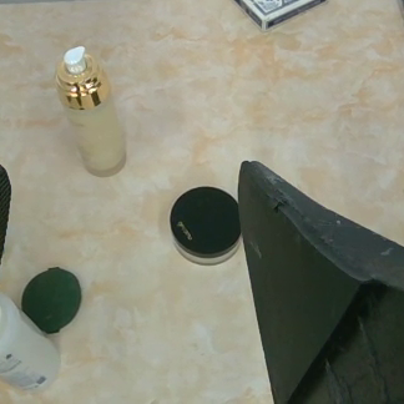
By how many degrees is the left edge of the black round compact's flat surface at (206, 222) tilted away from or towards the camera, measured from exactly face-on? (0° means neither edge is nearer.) 1° away from the camera
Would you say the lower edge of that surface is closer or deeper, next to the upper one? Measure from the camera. closer
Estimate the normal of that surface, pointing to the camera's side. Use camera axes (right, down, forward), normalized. [-0.02, -0.41, -0.91]
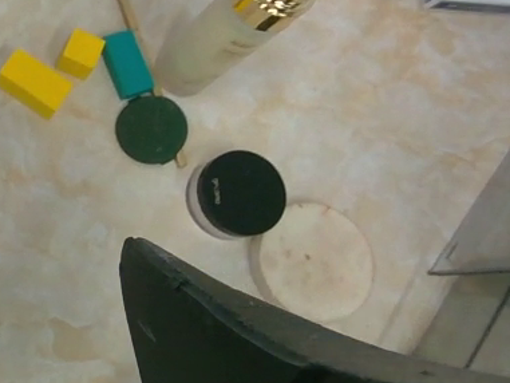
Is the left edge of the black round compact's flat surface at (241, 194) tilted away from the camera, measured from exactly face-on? no
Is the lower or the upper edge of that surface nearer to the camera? the lower edge
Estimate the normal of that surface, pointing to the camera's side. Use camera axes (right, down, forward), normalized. [0.49, -0.17, -0.85]
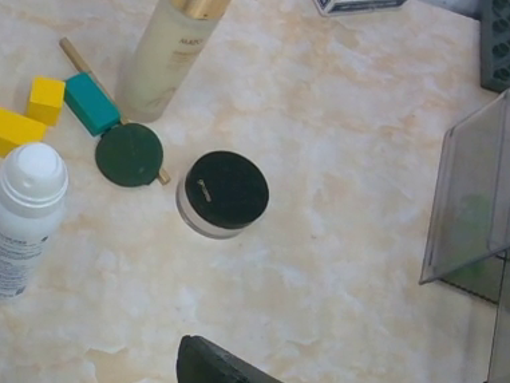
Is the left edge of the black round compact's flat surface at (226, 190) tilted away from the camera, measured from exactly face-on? no
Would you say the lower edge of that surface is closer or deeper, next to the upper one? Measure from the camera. closer
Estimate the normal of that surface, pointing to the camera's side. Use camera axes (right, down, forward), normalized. [0.45, -0.44, -0.78]
